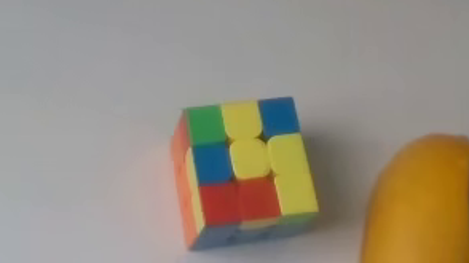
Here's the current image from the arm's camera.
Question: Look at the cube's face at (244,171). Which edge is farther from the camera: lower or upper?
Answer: The upper edge

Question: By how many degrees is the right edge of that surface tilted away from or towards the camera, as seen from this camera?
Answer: Away from the camera by 13 deg

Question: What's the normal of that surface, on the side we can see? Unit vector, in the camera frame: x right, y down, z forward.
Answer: [0.21, -0.26, -0.94]

